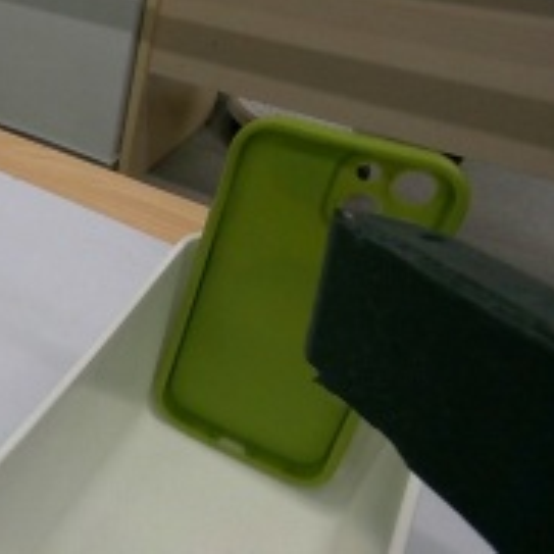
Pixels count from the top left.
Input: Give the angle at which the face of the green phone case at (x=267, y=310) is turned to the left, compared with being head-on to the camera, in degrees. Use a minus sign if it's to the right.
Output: 11
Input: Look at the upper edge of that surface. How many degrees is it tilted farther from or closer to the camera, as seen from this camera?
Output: 27 degrees closer to the camera.
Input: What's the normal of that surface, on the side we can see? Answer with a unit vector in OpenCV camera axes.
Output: (-0.16, 0.42, -0.90)
